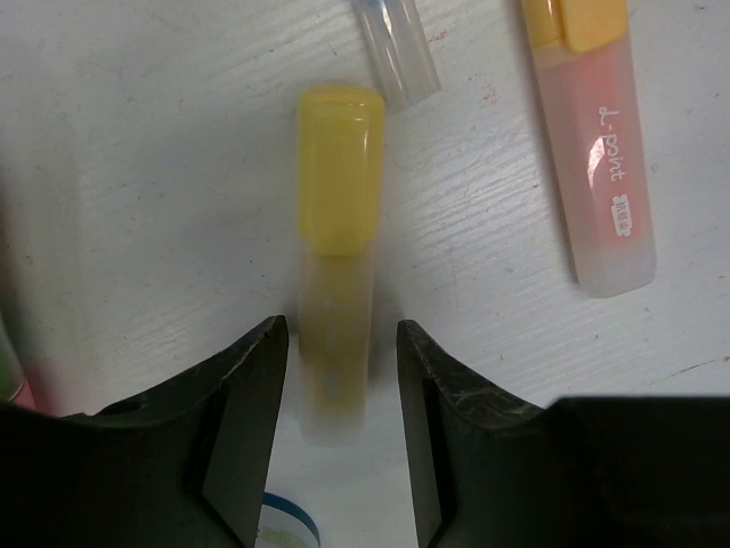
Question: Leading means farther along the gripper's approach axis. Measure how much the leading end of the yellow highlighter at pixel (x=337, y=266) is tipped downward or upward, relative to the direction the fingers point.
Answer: Upward by 63 deg.

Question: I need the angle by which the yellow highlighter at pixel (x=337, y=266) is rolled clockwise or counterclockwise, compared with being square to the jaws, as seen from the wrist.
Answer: Clockwise by 3 deg.

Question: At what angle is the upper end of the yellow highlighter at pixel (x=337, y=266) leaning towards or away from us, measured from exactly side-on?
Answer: Towards us by 26 deg.

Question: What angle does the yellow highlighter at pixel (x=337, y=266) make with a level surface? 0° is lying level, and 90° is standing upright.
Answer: 2 deg.

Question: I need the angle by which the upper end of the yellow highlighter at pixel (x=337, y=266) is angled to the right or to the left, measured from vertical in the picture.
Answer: To the right by 2 deg.

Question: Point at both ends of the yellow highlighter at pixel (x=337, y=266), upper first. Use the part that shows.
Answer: (x=342, y=85) and (x=331, y=443)

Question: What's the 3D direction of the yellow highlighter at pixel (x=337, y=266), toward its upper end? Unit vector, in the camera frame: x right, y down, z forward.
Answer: x=0.05, y=-0.92, z=-0.39

